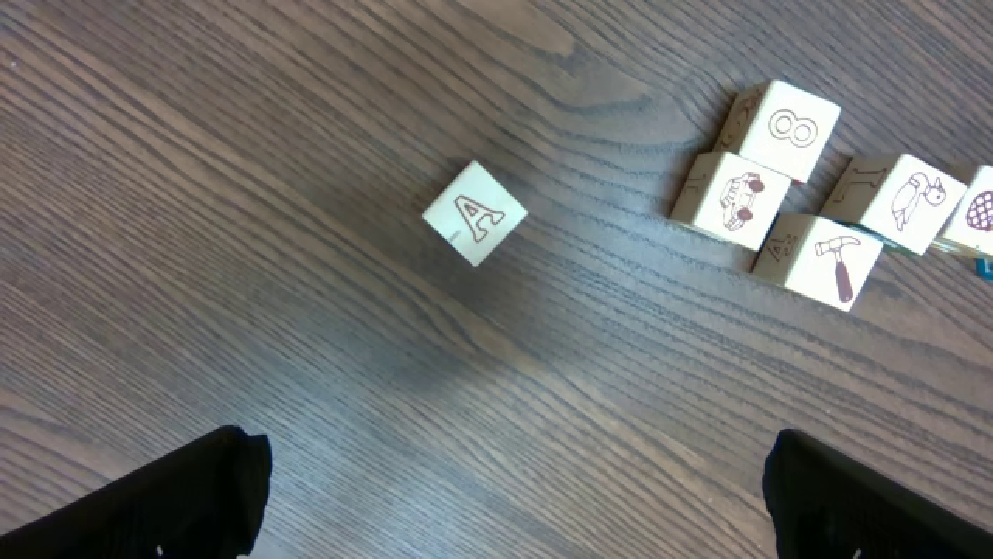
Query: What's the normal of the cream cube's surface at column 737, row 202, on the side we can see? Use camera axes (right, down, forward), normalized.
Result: [-0.01, 0.17, -0.99]
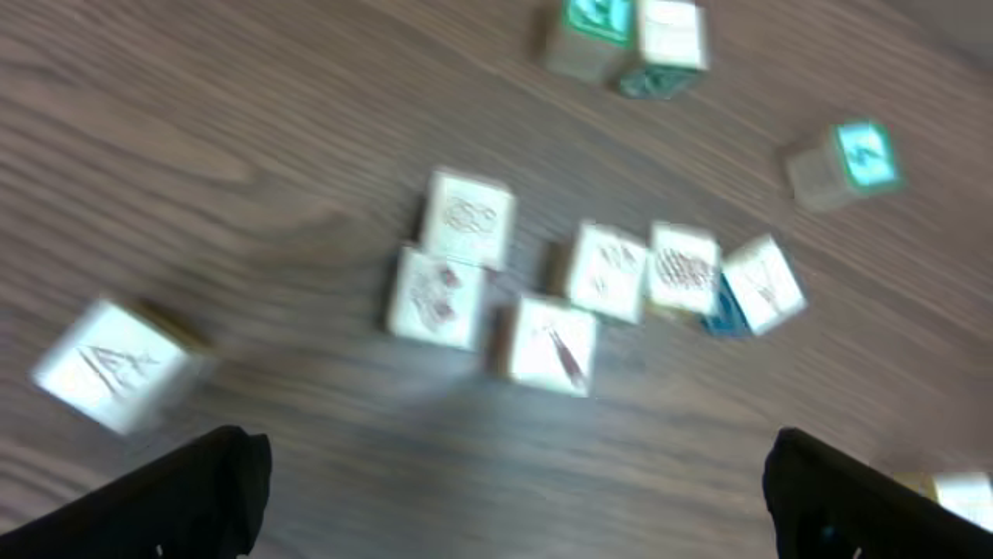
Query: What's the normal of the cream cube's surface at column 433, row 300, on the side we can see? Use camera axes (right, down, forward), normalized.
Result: [0.20, -0.16, -0.97]
